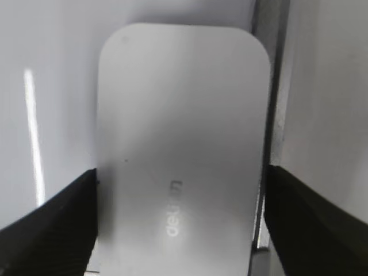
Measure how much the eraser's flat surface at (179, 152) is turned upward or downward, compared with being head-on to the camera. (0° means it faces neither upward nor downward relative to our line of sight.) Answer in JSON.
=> {"direction": "down", "degrees": 13}
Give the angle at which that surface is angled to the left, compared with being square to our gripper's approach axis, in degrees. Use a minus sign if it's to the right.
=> 5
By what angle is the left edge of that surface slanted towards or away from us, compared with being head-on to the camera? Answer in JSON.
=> {"direction": "away", "degrees": 4}
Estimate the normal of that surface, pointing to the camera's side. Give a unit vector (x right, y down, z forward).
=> [-0.06, 0.17, -0.98]
